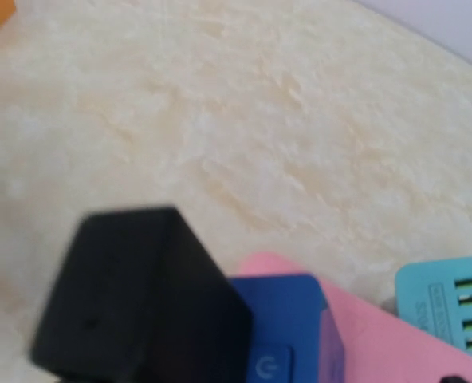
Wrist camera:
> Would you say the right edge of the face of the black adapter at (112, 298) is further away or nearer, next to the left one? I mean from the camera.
Nearer.
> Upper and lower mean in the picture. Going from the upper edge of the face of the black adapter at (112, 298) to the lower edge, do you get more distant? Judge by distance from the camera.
No.
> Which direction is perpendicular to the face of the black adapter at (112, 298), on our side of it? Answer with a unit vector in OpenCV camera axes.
x=-0.26, y=-0.64, z=-0.73
